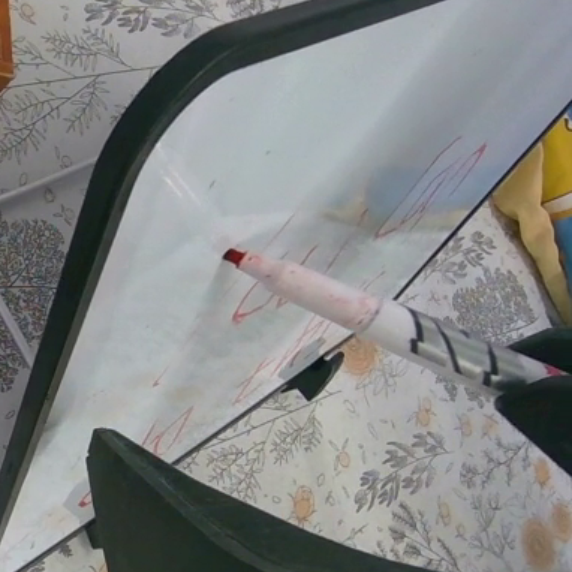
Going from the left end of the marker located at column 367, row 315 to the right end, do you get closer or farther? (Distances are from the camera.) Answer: Farther
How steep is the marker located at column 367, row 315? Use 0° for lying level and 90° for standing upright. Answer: 32 deg
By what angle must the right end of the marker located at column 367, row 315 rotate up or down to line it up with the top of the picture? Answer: Turn it up by 24 deg
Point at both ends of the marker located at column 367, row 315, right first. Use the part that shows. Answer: column 547, row 394 and column 224, row 252
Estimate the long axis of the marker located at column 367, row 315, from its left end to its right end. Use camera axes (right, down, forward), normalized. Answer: (0.88, 0.46, 0.10)
